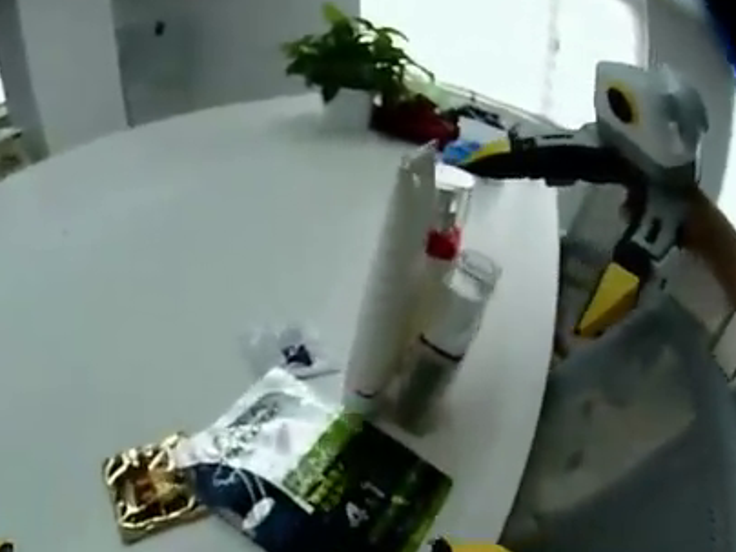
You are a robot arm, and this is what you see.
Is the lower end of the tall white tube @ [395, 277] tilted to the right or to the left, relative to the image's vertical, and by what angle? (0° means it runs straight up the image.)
13 deg left
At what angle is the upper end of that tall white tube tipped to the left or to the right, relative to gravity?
0 deg
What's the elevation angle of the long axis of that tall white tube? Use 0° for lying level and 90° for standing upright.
90 deg
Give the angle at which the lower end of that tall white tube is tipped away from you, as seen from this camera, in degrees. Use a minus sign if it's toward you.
36
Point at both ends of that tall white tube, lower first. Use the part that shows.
[356, 412] and [420, 142]
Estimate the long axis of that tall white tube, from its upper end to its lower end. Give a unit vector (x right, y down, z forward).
(-0.18, 0.83, 0.53)
